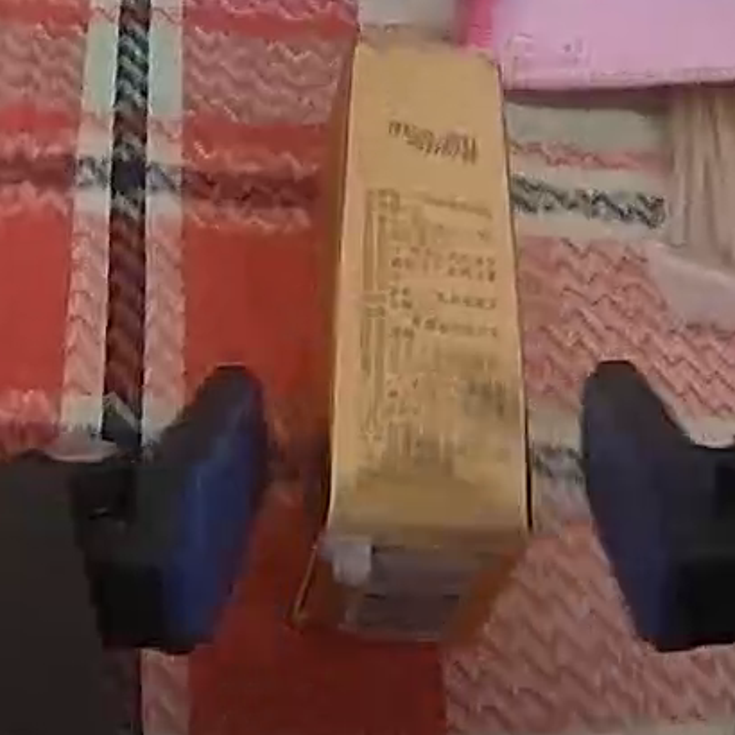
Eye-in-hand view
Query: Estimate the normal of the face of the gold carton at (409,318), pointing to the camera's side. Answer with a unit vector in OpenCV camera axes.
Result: [0.08, -0.56, -0.82]
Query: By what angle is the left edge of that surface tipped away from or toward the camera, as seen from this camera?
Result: Toward by 7 degrees.
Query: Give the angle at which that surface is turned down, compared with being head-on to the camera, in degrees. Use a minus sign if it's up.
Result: -36
